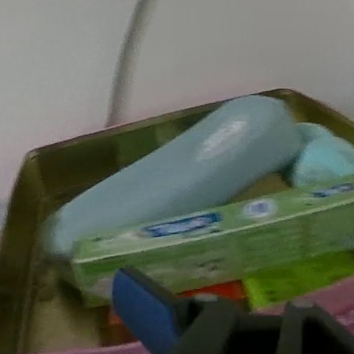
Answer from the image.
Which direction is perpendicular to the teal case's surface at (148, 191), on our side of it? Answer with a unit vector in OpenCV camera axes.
[-0.34, -0.81, -0.48]
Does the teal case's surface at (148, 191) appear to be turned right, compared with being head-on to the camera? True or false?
false
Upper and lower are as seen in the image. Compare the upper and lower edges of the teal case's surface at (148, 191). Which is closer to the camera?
the lower edge
